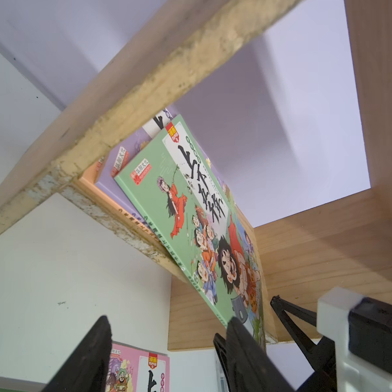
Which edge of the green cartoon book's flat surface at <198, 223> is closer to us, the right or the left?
the left edge

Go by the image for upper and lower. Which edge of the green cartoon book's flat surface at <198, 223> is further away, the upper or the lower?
the upper edge

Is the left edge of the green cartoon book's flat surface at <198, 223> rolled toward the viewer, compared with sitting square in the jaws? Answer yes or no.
yes

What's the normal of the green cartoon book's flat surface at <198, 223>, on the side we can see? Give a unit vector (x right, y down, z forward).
x=0.87, y=-0.32, z=-0.38

